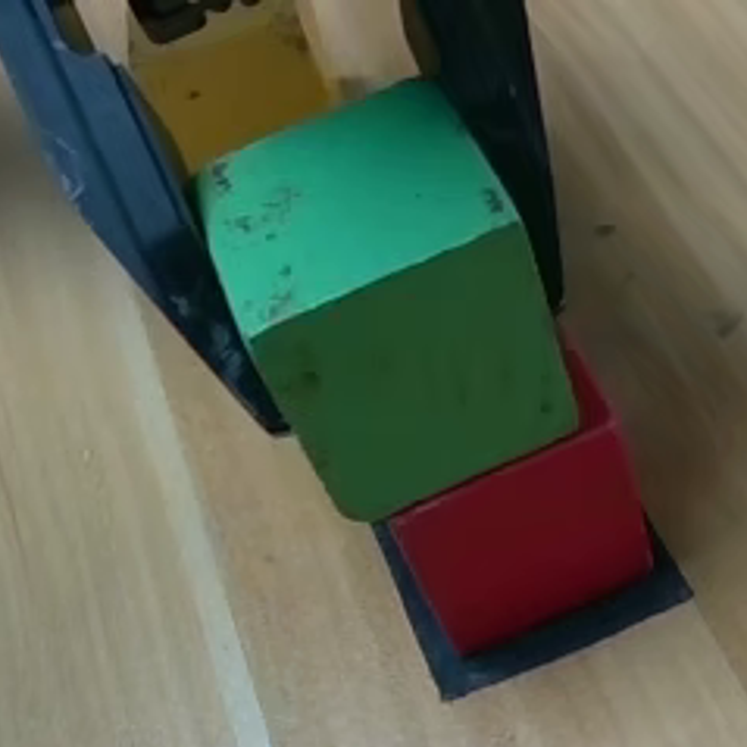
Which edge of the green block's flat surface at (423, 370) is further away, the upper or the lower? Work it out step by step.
Normal (right, down, forward): x=0.19, y=0.52, z=-0.84
Result: lower

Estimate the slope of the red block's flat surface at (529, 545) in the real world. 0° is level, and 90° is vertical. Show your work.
Normal (right, down, forward): x=0.25, y=0.55, z=-0.80
Up: x=-0.30, y=-0.72, z=-0.63
Result: 88 degrees

